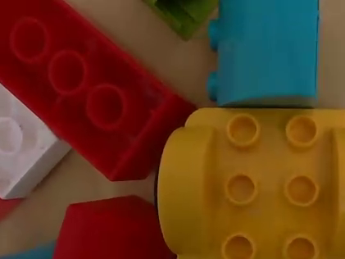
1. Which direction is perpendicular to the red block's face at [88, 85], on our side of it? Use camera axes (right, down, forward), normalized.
[-0.39, -0.12, -0.91]
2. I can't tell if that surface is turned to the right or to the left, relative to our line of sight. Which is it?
left
